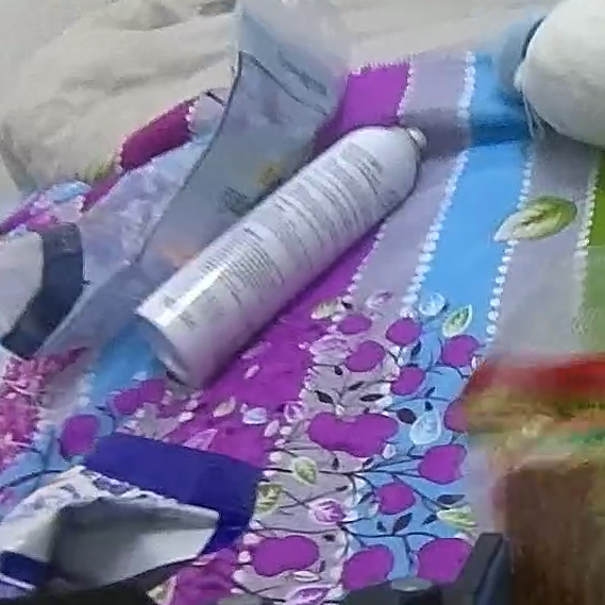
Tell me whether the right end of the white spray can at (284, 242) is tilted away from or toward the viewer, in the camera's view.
away
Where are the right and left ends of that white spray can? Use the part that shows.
(416, 130) and (159, 360)
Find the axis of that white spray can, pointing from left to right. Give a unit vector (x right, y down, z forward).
(0.67, -0.63, 0.39)
